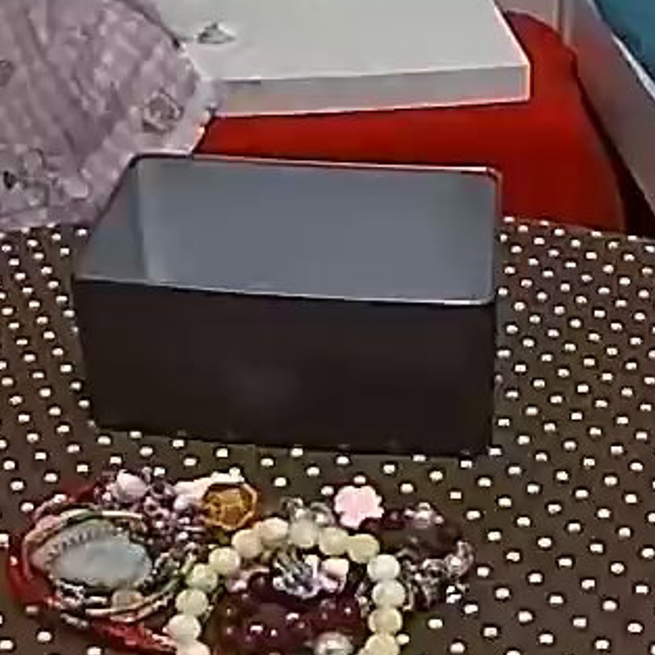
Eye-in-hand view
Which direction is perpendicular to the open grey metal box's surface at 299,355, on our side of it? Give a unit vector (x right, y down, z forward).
x=-0.13, y=0.58, z=-0.81

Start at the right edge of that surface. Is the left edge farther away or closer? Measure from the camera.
farther away

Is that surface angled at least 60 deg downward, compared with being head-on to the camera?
no

